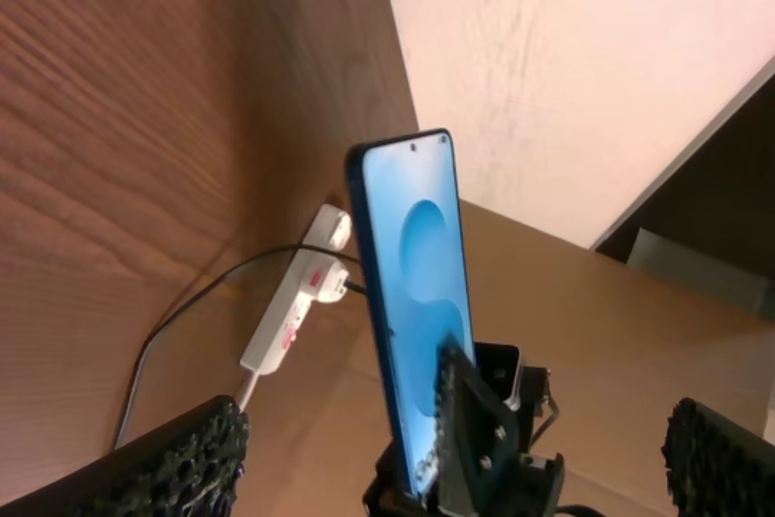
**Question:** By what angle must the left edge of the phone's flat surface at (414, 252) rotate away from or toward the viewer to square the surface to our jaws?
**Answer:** Turn it away from the viewer by 61 degrees.

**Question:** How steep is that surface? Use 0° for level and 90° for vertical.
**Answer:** 30 degrees.

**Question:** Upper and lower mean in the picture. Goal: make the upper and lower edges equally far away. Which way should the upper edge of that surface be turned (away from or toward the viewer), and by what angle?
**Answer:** Turn it away from the viewer by 4 degrees.

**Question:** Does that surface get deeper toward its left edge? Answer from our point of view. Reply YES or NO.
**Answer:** NO

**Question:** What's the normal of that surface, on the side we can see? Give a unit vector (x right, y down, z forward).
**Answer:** [0.79, 0.04, -0.61]

